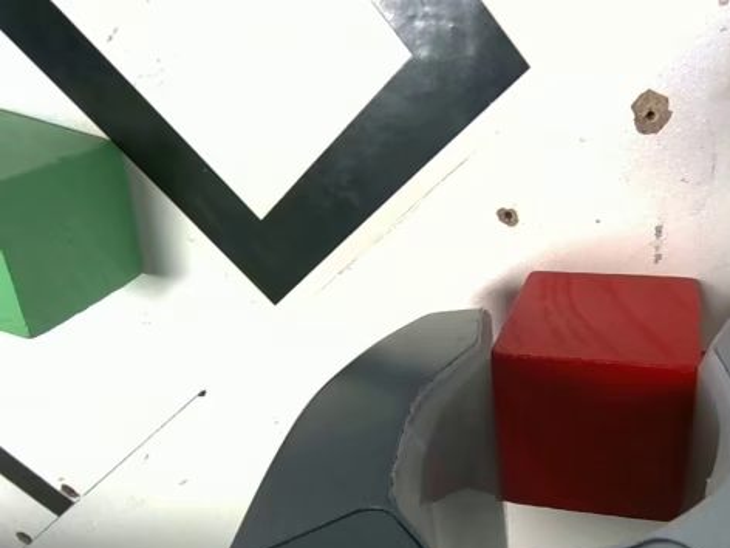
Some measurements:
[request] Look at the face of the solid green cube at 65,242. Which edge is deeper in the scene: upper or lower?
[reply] lower
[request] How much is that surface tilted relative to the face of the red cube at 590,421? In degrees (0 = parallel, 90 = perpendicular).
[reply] 89°
